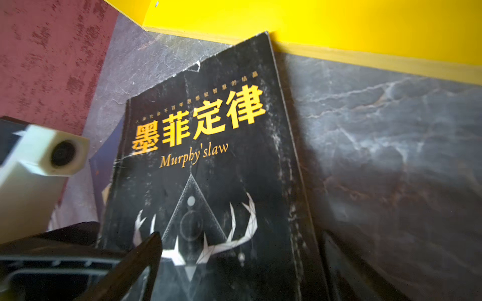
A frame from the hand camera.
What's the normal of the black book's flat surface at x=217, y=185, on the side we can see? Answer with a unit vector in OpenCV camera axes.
x=-0.45, y=-0.26, z=-0.85
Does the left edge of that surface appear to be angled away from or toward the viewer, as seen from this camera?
Away
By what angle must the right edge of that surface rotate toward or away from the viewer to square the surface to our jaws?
Turn it away from the viewer by 28°
